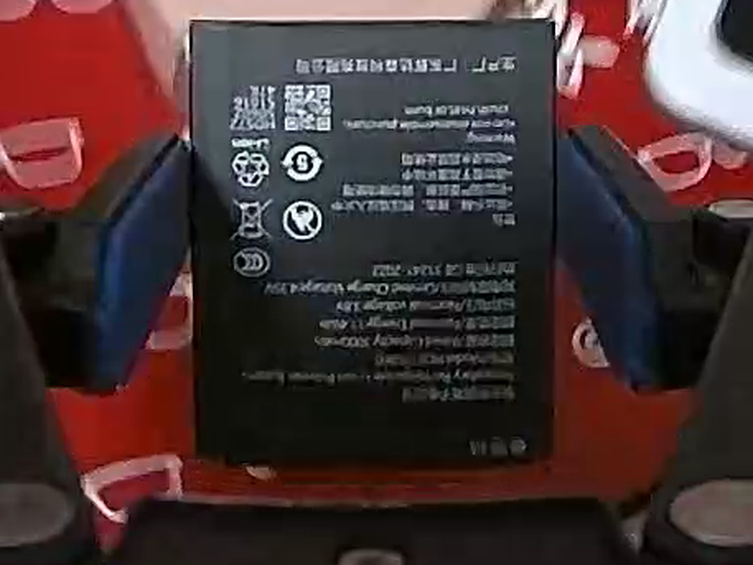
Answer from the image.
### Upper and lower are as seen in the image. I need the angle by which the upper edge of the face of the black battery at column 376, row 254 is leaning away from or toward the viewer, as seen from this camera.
3° toward the viewer.

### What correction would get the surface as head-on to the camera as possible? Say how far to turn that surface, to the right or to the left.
Turn it 3° to the right.

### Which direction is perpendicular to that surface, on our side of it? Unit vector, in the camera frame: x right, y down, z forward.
x=-0.06, y=0.08, z=-1.00

